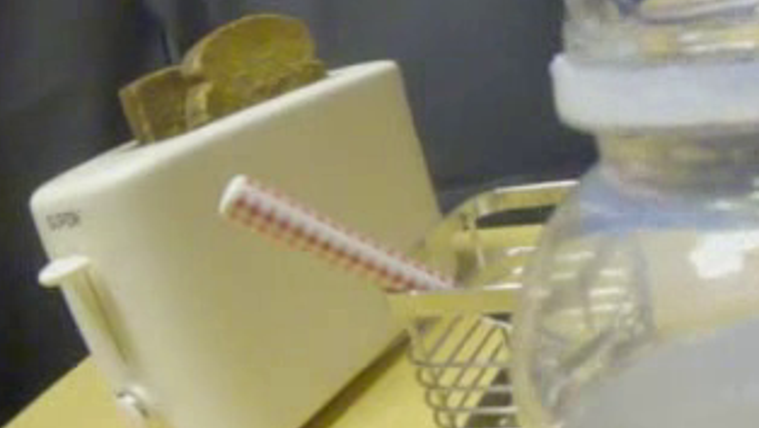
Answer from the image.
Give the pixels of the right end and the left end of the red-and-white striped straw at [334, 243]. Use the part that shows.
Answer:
[448, 294] and [224, 189]
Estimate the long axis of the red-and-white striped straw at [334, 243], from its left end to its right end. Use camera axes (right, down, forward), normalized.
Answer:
[0.85, 0.46, 0.27]
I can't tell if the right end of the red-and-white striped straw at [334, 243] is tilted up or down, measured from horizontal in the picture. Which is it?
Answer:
Down.
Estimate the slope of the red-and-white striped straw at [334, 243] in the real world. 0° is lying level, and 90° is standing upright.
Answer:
49°.
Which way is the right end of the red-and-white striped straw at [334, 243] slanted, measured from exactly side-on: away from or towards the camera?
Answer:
Away.
